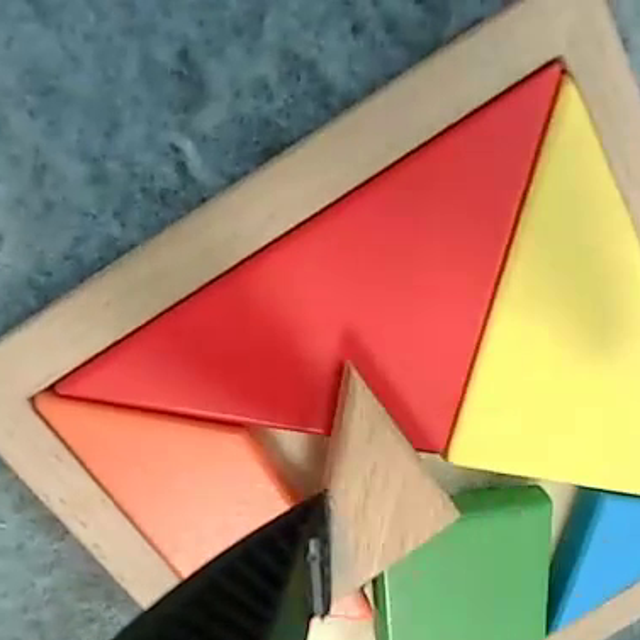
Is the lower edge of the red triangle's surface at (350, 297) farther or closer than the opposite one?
farther
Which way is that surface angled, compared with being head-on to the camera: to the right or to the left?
to the right
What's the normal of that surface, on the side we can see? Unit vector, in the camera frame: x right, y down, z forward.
[0.18, 0.22, -0.96]
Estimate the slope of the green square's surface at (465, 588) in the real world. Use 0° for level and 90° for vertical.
2 degrees
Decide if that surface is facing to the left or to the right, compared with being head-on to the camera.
to the right
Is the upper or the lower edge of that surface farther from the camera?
the lower edge
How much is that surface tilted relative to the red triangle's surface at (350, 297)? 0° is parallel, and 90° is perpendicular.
3 degrees
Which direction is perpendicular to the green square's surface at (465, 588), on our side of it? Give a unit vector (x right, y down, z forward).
[0.23, 0.22, -0.95]
